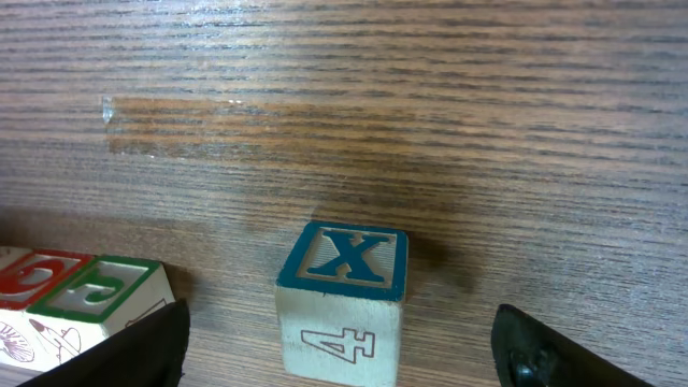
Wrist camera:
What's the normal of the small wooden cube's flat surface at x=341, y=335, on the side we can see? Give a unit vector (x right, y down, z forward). x=-0.21, y=0.43, z=-0.88
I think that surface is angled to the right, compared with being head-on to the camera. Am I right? No.
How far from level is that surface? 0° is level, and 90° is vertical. 1°.
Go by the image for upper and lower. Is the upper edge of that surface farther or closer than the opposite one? Closer.
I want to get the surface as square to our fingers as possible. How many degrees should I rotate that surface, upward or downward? Turn it upward by 1°.
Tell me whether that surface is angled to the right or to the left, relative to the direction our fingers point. To the left.
